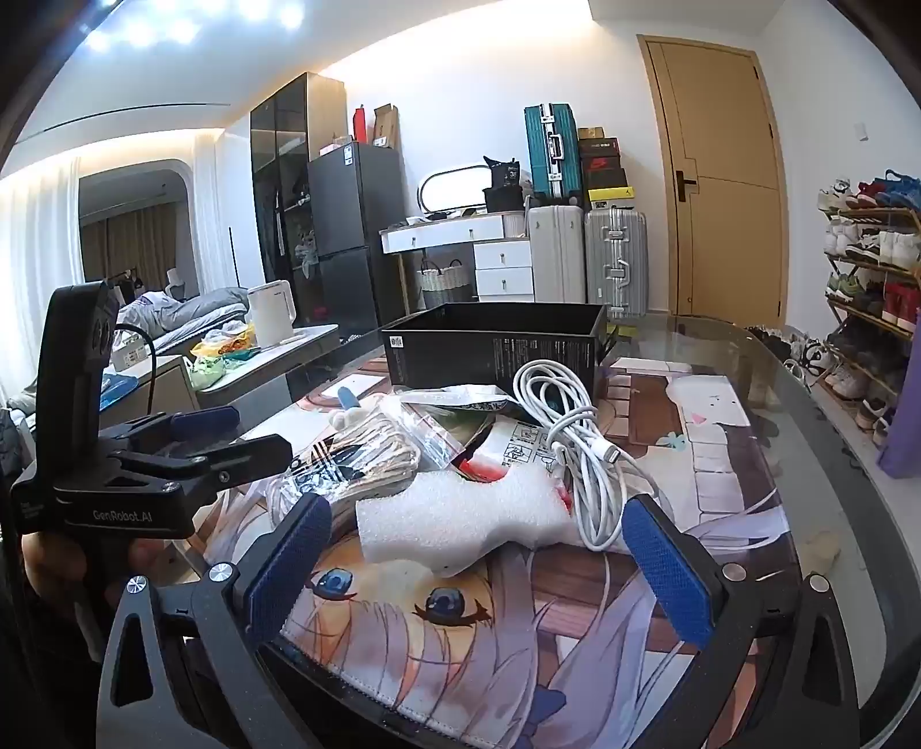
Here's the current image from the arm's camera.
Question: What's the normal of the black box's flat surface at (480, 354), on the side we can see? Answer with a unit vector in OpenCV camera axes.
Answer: (-0.44, 0.34, -0.83)

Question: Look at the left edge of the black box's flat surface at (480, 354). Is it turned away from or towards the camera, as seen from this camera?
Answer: Away.

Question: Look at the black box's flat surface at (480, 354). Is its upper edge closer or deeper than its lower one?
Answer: Closer.

